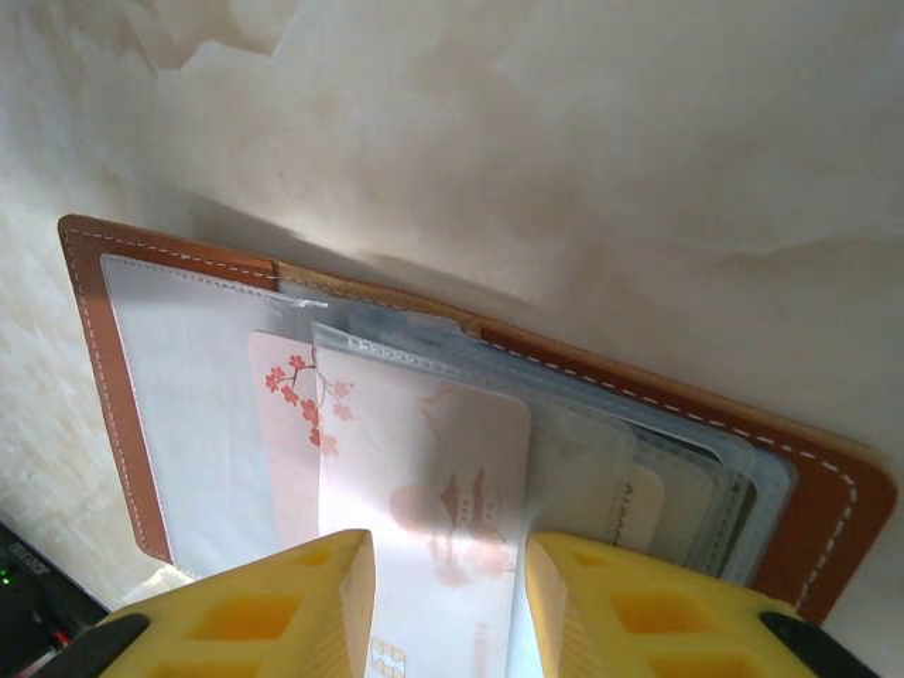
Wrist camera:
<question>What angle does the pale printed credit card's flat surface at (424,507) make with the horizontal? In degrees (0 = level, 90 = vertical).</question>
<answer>7°</answer>
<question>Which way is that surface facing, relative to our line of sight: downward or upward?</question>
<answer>downward</answer>
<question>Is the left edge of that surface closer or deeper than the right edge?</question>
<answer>deeper</answer>
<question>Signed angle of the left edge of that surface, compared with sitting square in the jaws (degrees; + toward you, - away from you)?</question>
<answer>-26</answer>
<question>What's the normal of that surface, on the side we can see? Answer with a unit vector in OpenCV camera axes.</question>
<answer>x=-0.43, y=0.35, z=-0.83</answer>
